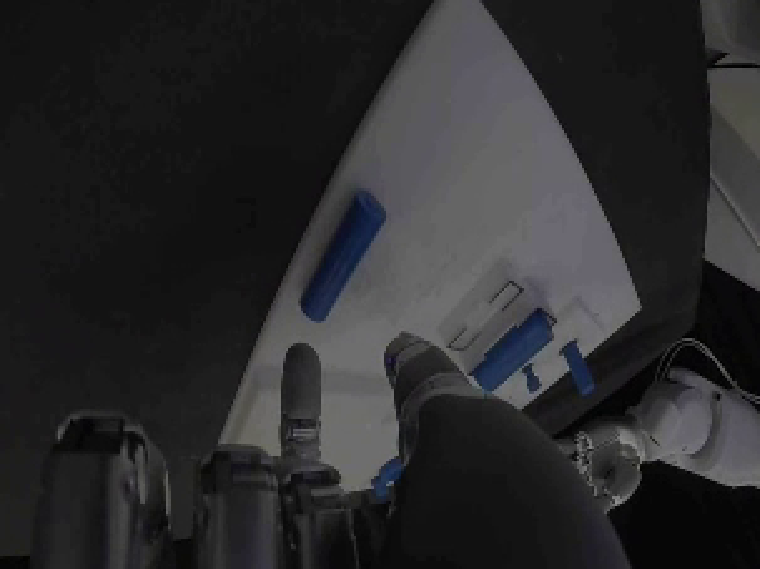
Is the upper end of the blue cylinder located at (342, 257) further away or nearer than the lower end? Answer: Nearer.
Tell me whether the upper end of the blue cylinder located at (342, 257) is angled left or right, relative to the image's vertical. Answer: Right.
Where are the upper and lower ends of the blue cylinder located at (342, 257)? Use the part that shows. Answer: (375, 198) and (310, 317)
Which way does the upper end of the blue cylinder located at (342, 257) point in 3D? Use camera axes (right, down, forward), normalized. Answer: x=0.56, y=-0.70, z=-0.45
